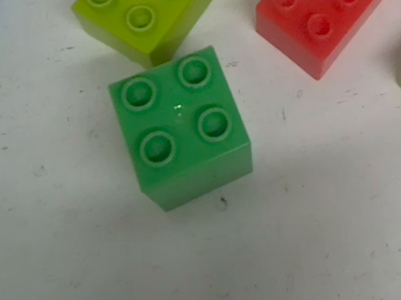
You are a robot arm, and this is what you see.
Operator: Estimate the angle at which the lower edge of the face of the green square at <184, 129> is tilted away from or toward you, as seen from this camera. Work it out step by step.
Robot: Normal (right, down, forward): [-0.10, -0.24, -0.97]
Result: 16° toward me.
